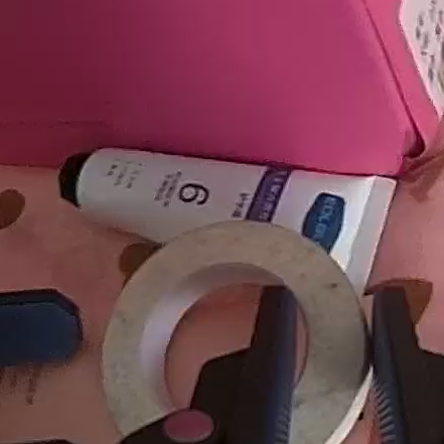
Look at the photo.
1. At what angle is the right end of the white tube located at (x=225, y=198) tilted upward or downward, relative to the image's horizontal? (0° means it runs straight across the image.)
Downward by 6°.
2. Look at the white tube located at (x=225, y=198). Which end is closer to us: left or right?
The right end.
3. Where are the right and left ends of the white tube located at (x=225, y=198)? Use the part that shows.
(x=391, y=213) and (x=59, y=179)
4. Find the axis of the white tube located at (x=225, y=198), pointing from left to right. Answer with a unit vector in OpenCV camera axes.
[0.92, 0.10, -0.37]
